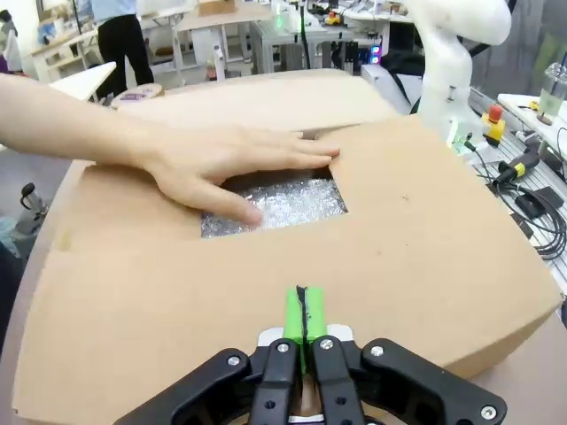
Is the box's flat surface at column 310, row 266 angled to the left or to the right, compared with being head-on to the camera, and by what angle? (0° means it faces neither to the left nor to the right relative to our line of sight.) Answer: 0 deg
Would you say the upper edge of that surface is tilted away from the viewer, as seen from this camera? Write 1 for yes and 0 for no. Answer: 1
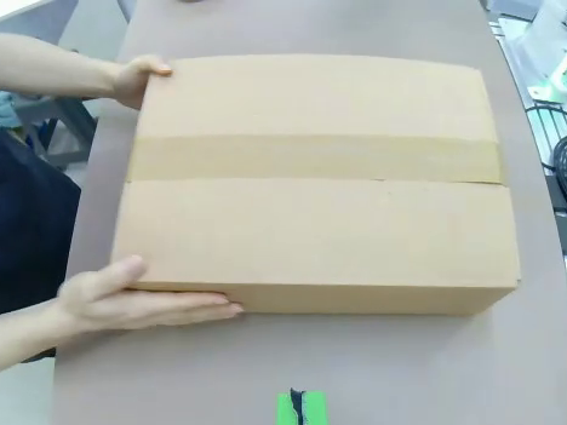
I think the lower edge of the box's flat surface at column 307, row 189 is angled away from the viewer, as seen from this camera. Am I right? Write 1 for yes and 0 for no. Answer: 0
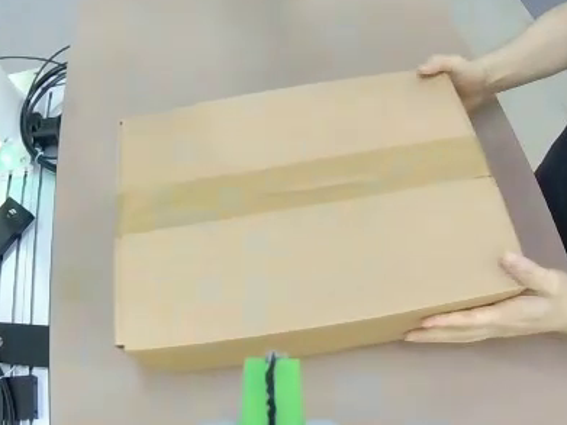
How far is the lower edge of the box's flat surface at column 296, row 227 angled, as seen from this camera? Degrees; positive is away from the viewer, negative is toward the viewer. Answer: -28
